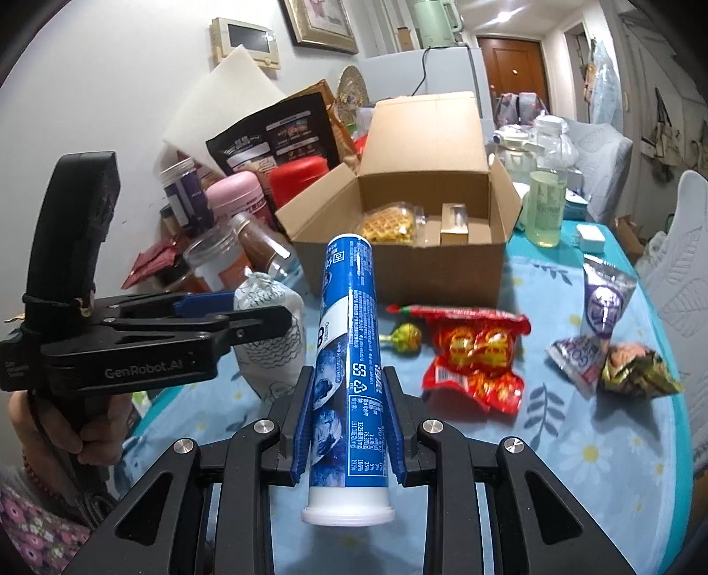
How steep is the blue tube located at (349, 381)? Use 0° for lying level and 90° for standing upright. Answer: 10 degrees
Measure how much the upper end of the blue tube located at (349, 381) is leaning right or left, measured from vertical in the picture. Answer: Right by 1 degree
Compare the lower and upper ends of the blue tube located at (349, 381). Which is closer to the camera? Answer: Lower
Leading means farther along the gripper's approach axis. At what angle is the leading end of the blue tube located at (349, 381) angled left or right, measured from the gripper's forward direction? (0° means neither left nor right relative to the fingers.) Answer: Right by 2 degrees
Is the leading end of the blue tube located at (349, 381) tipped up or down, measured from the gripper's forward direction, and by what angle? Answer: Up by 36 degrees
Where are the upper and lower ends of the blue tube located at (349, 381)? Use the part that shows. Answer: (352, 234) and (345, 527)
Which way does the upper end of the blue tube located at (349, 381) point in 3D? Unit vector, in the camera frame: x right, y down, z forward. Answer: [0.01, -0.74, 0.67]
